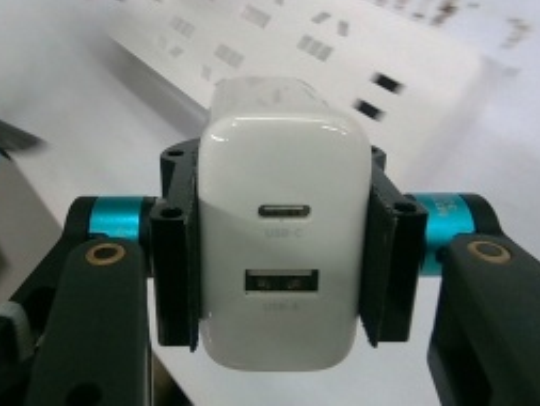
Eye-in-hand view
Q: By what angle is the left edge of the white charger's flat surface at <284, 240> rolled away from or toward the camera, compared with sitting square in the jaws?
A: 1° away
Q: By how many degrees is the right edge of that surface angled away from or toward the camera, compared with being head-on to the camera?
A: 7° away
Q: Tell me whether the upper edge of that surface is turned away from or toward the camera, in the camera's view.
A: toward
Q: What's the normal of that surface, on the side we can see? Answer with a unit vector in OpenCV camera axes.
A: (0.09, 0.37, -0.93)
